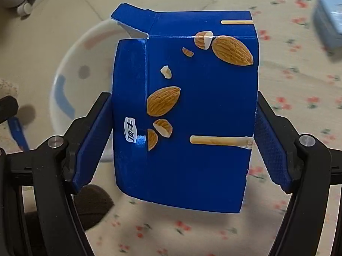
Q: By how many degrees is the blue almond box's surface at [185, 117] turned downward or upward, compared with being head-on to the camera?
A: Downward by 16°
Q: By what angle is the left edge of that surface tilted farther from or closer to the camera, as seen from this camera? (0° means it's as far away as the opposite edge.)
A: Farther from the camera by 12°
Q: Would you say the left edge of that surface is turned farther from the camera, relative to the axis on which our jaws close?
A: Yes
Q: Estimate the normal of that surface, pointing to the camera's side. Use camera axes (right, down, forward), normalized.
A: (-0.26, 0.31, -0.91)
